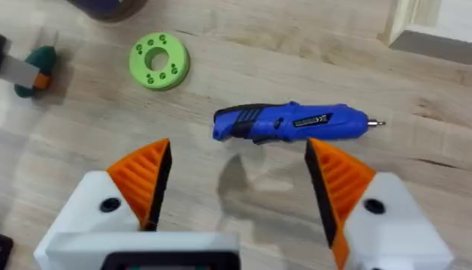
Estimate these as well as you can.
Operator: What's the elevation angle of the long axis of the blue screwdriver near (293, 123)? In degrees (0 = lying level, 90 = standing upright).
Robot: 3 degrees
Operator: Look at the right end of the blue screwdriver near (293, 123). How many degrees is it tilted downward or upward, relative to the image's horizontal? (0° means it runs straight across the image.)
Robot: 0 degrees
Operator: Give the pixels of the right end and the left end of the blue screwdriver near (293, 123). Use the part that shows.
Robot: (385, 122) and (212, 123)
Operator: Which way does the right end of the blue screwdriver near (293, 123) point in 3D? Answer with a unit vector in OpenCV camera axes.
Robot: (0.99, 0.00, -0.16)
